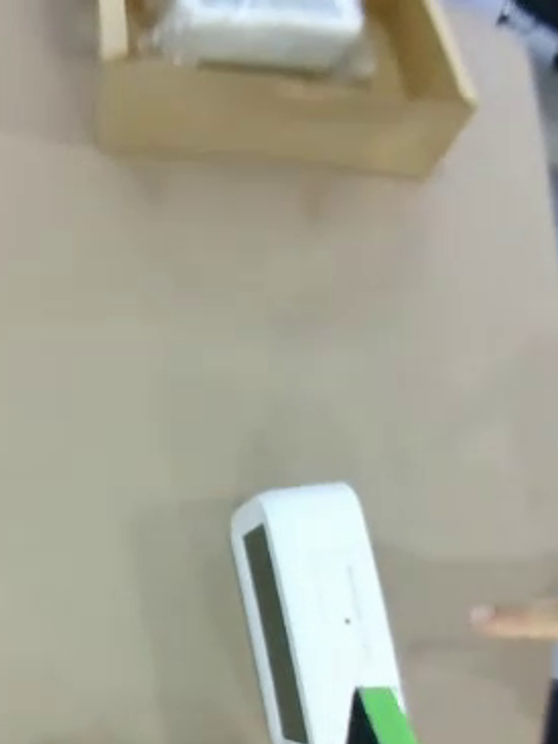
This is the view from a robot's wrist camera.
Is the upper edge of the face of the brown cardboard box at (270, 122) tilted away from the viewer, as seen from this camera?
no
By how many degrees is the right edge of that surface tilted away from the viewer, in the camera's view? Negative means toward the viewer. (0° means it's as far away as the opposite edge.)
7
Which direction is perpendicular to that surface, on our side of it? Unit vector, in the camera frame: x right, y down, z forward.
(0.05, 0.92, -0.39)
